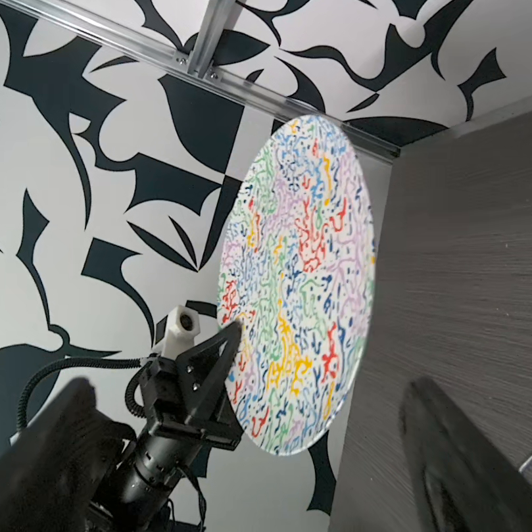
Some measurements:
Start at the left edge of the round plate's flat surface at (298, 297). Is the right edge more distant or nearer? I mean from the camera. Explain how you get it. Normal (right, down, forward): x=-0.89, y=-0.12, z=-0.44
Result: Nearer
